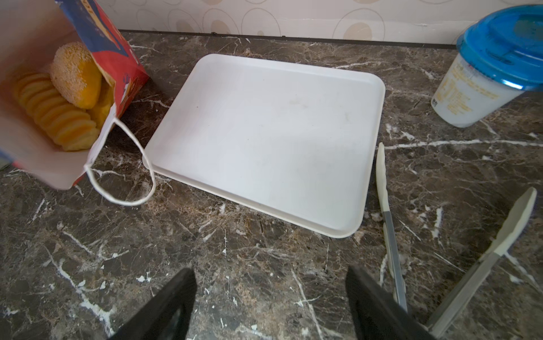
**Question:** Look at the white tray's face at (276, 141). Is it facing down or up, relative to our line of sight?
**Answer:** Up.

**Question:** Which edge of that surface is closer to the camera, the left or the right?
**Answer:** The right edge.

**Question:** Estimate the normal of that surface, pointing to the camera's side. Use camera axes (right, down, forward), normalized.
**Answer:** (-0.17, -0.38, -0.91)

